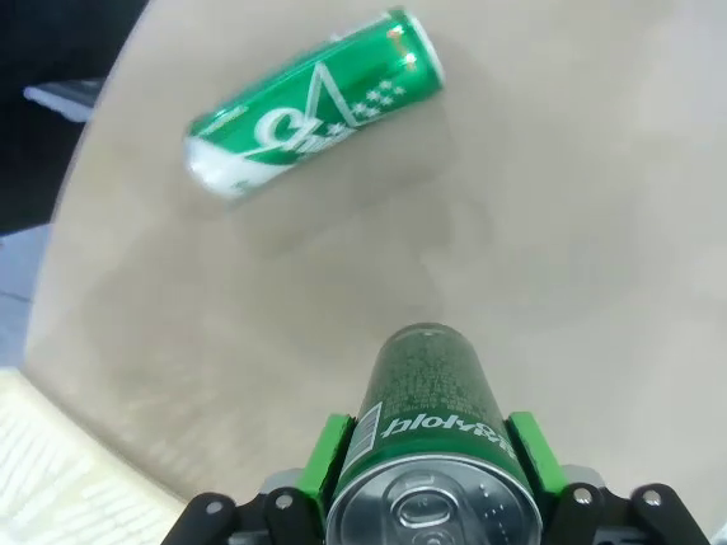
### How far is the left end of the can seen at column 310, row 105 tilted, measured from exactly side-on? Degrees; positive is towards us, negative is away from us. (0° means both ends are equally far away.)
-8

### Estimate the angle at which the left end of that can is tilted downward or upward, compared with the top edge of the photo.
28 degrees down

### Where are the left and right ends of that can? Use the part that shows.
column 193, row 175 and column 433, row 46

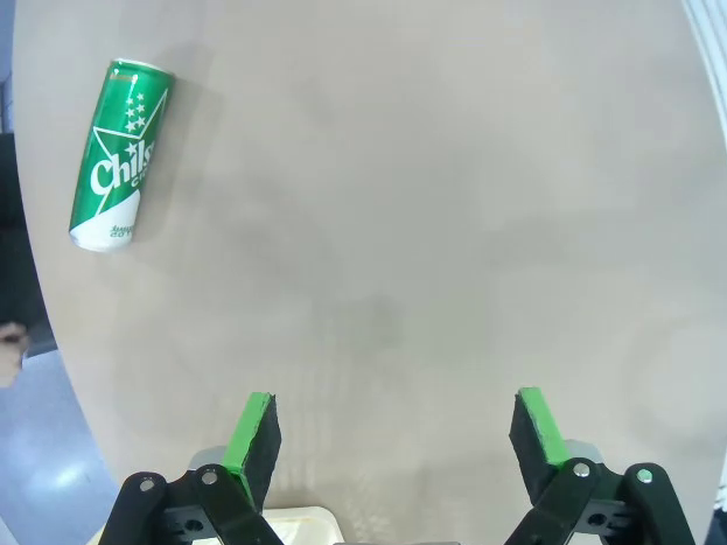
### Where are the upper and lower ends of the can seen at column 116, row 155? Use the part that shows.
column 138, row 61 and column 103, row 251

